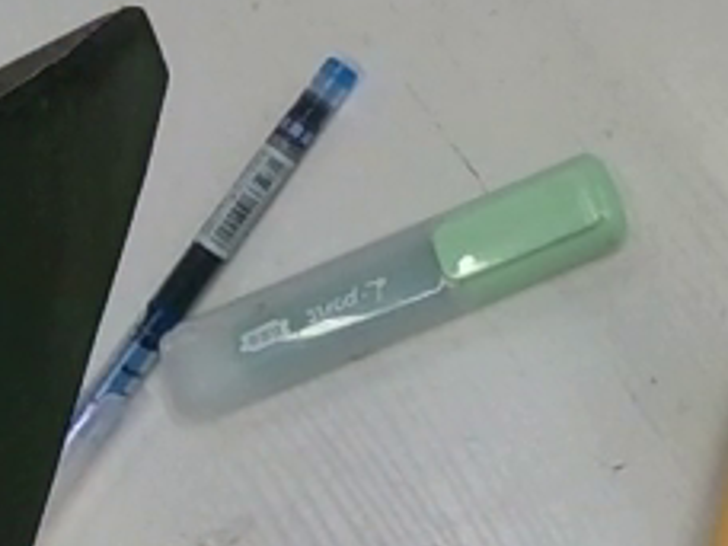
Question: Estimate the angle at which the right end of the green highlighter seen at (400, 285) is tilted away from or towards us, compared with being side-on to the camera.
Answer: Towards by 14°.

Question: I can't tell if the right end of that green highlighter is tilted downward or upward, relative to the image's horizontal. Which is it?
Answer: Up.

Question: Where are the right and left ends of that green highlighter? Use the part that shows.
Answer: (619, 196) and (166, 380)

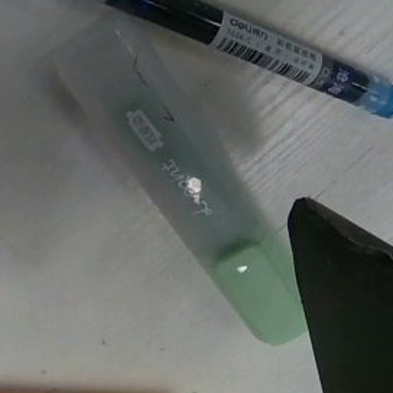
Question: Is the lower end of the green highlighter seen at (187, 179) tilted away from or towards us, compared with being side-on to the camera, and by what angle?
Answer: Away by 31°.

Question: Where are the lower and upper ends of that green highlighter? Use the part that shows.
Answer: (296, 336) and (84, 30)

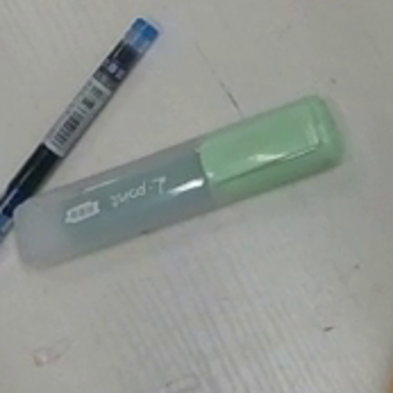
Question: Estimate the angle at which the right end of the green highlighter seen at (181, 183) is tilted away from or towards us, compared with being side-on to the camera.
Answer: Towards by 18°.

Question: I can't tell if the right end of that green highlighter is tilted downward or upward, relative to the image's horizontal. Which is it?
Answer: Up.

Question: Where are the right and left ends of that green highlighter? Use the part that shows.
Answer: (337, 127) and (17, 242)

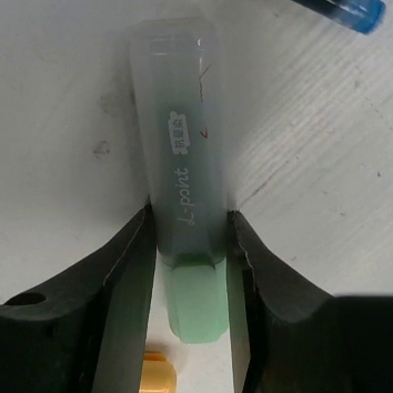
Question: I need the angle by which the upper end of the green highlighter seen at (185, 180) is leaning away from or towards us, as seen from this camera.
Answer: Towards by 36°.

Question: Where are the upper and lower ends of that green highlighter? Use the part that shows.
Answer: (172, 20) and (198, 343)

